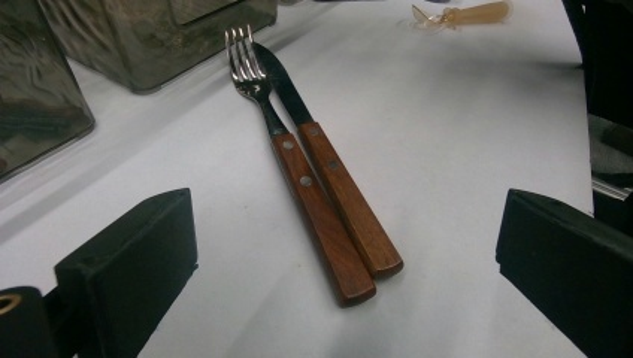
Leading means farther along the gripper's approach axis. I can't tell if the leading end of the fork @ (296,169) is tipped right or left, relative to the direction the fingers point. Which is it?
left
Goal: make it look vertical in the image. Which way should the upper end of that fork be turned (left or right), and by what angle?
turn it right by 27°
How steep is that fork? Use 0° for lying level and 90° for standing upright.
3°
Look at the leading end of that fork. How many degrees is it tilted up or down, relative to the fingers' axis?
up by 32°
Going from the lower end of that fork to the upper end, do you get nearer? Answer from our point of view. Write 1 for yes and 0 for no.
0
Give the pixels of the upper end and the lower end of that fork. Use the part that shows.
(227,30) and (363,301)
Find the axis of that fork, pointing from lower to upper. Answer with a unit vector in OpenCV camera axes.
x=-0.38, y=-0.70, z=0.60
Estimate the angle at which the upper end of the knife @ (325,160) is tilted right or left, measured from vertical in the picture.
left by 29°
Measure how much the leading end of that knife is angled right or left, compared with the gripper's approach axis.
left by 24°
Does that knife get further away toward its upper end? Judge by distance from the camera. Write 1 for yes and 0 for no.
1
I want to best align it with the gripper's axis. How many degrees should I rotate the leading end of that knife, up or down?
turn it down by 32°
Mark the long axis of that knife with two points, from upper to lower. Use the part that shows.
(258,41) and (390,276)
